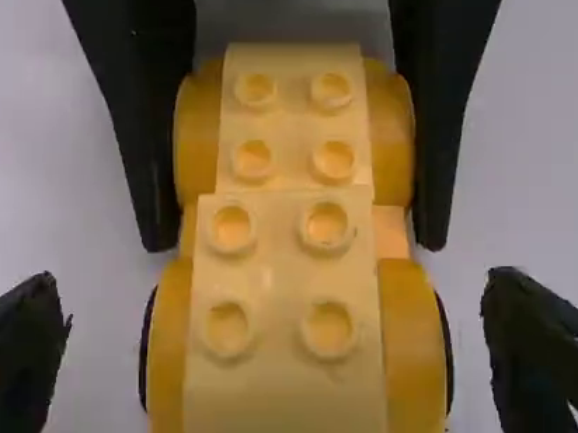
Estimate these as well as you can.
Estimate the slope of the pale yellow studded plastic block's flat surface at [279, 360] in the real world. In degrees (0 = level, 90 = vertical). 4 deg
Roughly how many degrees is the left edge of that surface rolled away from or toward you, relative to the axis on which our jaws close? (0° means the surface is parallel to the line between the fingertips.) 3 deg away
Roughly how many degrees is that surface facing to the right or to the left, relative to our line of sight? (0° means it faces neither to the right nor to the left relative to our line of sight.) 3 deg left
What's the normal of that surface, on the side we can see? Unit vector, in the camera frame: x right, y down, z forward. x=-0.03, y=-0.31, z=-0.95
